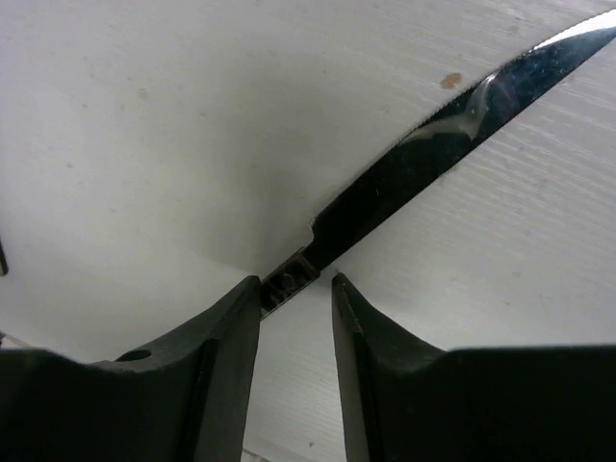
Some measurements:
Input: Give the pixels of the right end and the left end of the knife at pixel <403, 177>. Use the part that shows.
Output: <608, 1> and <252, 306>
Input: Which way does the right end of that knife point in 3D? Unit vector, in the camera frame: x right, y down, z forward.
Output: x=0.66, y=-0.60, z=-0.45
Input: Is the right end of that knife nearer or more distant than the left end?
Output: nearer
